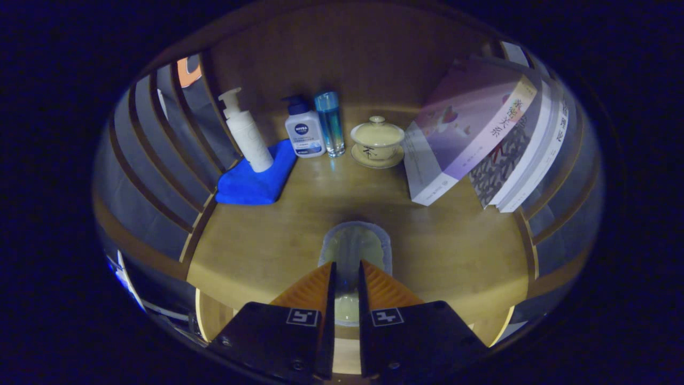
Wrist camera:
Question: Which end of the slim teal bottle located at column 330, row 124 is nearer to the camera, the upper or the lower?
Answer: upper

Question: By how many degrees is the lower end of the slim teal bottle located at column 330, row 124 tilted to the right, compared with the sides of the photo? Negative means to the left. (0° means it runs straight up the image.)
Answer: 11

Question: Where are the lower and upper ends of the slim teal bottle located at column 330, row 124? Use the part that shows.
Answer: column 337, row 157 and column 324, row 91

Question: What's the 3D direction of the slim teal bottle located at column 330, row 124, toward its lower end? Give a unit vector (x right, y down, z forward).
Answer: (0.11, 0.62, 0.78)

